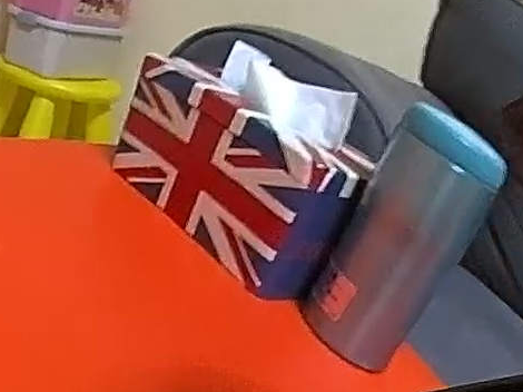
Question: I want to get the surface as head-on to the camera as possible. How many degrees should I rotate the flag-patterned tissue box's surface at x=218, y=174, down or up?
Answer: Turn it down by 4°

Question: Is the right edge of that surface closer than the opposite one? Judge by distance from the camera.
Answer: Yes

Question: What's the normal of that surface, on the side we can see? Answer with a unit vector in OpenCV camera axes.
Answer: [-0.63, -0.05, -0.77]

